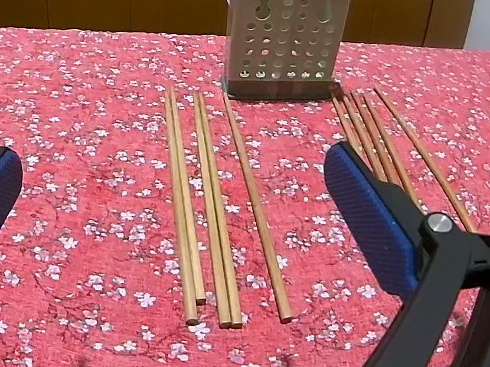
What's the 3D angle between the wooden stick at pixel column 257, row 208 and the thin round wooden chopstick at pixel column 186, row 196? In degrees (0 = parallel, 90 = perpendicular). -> 3°
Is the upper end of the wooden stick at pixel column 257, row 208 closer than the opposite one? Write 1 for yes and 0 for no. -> 0
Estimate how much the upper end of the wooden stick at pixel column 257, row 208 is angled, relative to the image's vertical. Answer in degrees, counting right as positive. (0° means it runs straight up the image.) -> -15
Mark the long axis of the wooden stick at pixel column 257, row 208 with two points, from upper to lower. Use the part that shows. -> column 224, row 92 and column 287, row 322
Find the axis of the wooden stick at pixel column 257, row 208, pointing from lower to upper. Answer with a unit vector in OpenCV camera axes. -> [-0.20, -0.72, 0.67]
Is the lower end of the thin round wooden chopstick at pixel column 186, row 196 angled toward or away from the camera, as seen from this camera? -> toward
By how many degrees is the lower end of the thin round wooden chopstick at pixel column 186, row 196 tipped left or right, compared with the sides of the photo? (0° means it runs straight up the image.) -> right by 8°
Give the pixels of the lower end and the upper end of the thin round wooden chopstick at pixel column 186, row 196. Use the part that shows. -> column 201, row 303 and column 171, row 87
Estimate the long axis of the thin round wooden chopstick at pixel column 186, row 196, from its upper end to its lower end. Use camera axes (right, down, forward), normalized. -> [0.23, 0.69, -0.68]
